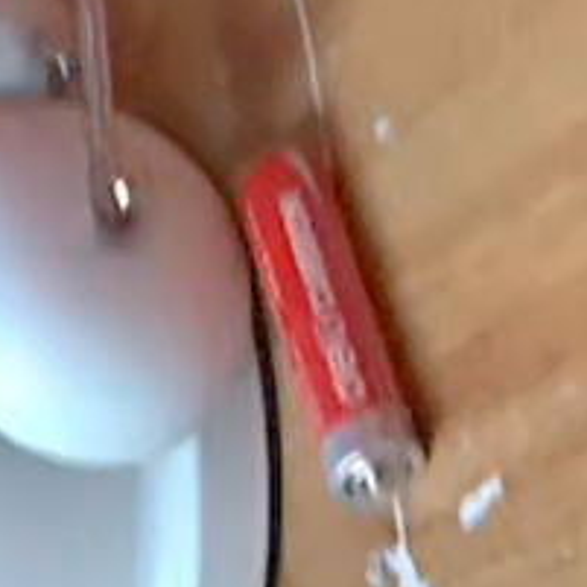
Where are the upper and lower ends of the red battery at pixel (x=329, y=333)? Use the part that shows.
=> (x=267, y=153) and (x=388, y=506)
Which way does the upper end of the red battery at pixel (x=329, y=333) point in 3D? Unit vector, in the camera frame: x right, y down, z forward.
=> [-0.30, -0.80, 0.52]
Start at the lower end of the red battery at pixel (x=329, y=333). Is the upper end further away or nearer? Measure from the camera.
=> further away
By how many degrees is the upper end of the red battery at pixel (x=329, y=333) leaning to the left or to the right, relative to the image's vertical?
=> 19° to the left
